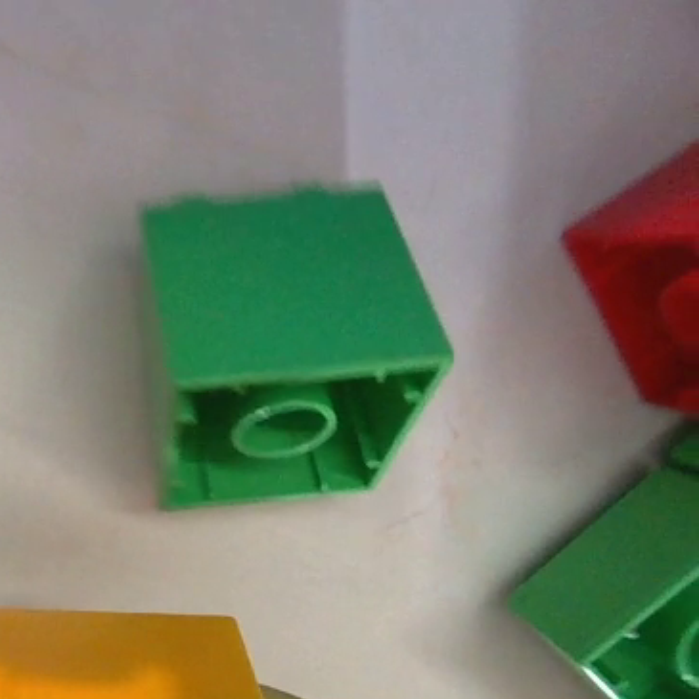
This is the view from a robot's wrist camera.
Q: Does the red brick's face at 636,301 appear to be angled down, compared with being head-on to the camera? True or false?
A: True
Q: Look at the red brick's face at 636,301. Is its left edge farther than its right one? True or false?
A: True
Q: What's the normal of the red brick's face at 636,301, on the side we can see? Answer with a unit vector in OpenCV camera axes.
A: (-0.70, 0.61, -0.38)
